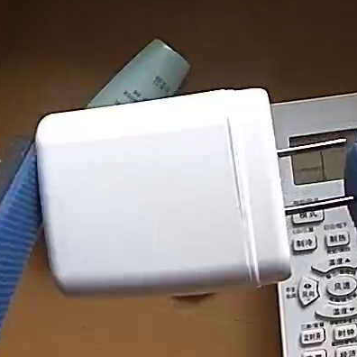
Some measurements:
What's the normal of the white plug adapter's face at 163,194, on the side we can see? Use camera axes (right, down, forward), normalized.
x=-0.15, y=-0.02, z=-0.99
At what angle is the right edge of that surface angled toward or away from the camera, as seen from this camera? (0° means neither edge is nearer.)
10° toward
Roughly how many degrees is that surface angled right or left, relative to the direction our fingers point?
8° left
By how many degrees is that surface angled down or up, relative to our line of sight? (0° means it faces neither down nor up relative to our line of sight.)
0°
